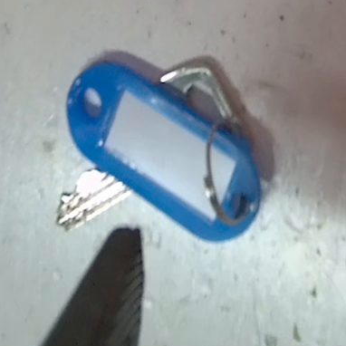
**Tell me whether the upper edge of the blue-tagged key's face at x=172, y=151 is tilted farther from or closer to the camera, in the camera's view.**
closer to the camera

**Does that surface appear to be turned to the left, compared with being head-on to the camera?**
yes

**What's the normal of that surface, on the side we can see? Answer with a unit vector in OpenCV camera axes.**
x=-0.40, y=0.34, z=-0.85

